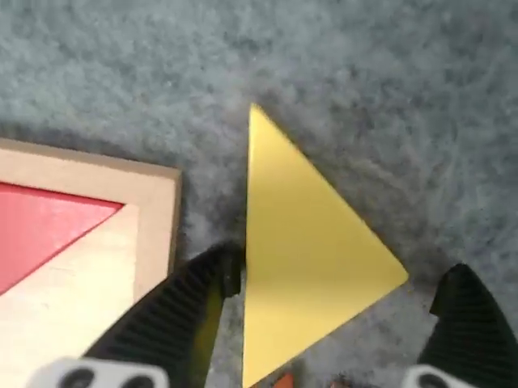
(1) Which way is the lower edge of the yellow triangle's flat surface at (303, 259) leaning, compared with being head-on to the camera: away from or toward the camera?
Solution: Away
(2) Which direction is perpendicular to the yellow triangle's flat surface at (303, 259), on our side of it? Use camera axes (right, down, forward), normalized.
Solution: (-0.04, 0.33, -0.94)
